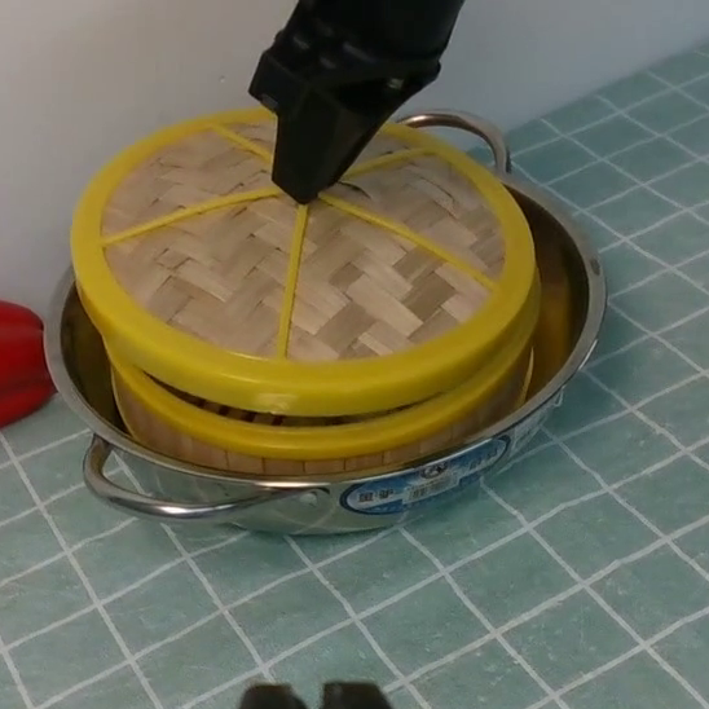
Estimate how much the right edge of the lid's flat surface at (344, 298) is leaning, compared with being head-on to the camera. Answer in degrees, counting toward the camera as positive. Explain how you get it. Normal (right, down, forward): (0.14, -0.72, -0.68)
Result: -11
